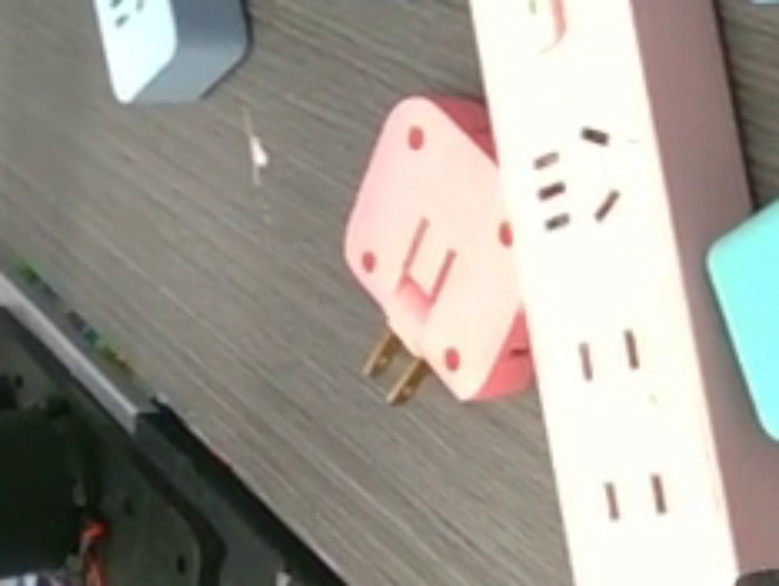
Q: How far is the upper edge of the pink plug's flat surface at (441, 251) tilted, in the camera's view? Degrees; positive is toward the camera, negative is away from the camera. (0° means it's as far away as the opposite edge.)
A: 3
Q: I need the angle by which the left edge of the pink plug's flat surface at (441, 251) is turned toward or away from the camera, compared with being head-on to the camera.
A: 52 degrees away.
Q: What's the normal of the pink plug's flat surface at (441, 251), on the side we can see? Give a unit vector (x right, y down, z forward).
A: (-0.80, 0.05, -0.59)
